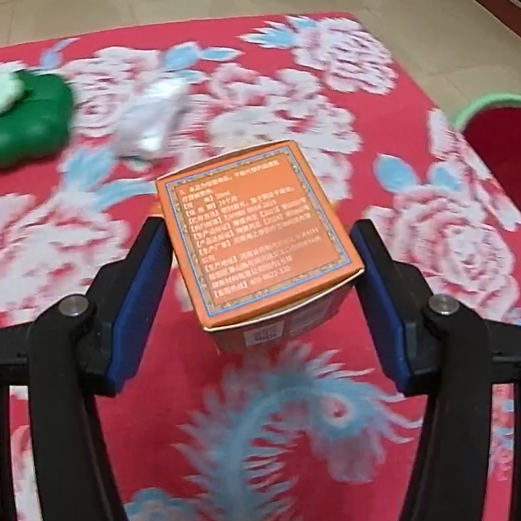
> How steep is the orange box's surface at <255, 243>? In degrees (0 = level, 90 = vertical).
9 deg
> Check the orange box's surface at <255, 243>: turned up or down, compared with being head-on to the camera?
up
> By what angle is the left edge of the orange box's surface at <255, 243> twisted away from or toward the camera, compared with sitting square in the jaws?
away from the camera by 1 deg
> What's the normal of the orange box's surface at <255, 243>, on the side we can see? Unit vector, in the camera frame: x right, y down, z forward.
(-0.01, -0.39, -0.92)
